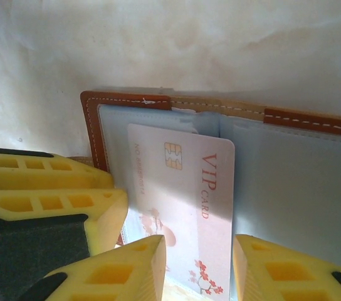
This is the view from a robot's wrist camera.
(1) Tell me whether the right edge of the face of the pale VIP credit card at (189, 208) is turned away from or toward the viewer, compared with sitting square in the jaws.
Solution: Toward.
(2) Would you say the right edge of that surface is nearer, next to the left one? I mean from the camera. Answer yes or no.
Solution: Yes.
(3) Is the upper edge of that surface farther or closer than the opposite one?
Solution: Closer.
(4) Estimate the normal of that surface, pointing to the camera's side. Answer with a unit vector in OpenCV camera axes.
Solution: (-0.62, 0.30, -0.72)
